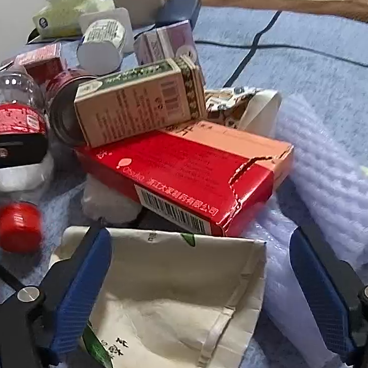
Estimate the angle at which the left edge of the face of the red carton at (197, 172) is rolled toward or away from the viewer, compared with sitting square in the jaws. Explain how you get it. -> Normal (right, down, forward): [-0.20, -0.72, -0.66]
Line between the fingertips: [1.00, 0.00, -0.04]
Result: 10° away
